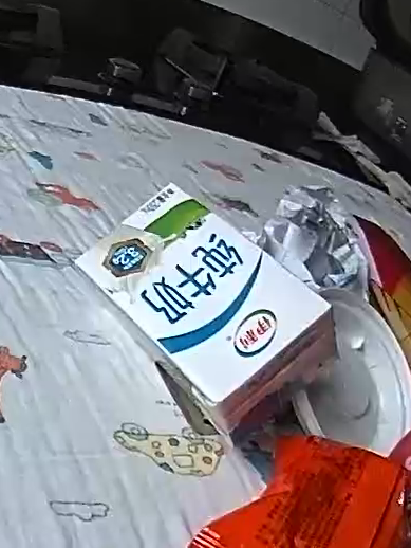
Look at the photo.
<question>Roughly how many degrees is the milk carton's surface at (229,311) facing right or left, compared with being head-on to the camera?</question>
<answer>left by 16 degrees</answer>
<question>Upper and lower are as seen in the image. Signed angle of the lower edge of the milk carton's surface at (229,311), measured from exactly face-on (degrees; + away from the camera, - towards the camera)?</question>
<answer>-36</answer>
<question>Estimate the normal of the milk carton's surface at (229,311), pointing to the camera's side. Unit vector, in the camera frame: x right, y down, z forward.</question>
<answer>(-0.26, -0.60, -0.75)</answer>
